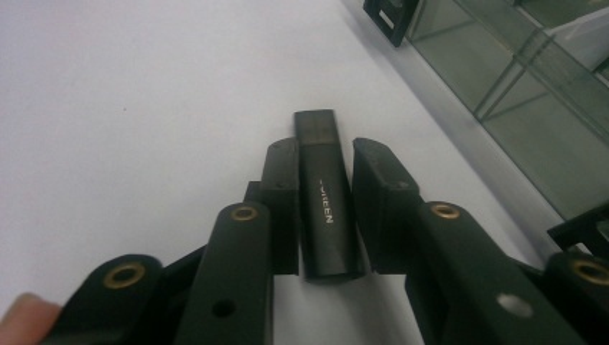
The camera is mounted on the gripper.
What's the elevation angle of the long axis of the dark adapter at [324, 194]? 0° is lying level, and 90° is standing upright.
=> 4 degrees
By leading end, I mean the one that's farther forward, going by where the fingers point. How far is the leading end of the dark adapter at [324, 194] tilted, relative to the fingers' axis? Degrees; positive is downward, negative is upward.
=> -42
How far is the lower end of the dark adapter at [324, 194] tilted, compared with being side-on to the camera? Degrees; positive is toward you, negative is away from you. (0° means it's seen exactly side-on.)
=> 27
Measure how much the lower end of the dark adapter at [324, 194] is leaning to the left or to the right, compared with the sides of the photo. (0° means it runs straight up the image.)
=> 8 degrees to the right
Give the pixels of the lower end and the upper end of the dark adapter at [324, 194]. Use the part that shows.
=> [336, 281] and [313, 110]
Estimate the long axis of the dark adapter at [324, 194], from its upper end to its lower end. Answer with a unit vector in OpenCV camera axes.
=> x=0.09, y=0.87, z=-0.49
